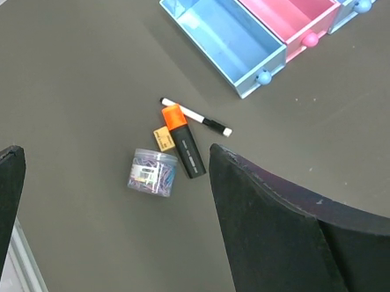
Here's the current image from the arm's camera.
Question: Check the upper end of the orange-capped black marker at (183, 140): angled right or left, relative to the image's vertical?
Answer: Left

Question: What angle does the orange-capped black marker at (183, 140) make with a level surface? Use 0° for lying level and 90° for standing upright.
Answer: 6°

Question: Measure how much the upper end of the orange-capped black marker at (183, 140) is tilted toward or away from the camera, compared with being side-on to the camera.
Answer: Away by 6°

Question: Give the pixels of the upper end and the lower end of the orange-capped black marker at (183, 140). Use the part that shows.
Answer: (169, 106) and (198, 176)

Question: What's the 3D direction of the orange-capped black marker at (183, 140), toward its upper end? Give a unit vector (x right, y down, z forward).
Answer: x=-0.37, y=-0.92, z=0.08

